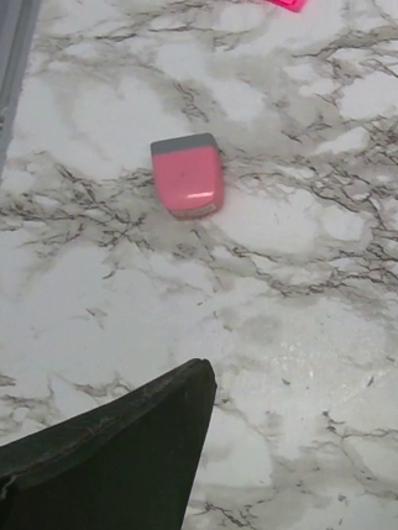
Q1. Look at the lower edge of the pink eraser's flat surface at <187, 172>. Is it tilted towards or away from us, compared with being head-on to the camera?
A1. Towards us.

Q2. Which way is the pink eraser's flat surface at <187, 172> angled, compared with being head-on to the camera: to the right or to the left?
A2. To the left.

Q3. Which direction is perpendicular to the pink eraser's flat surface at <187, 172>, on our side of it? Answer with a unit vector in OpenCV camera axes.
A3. (-0.28, -0.24, -0.93)

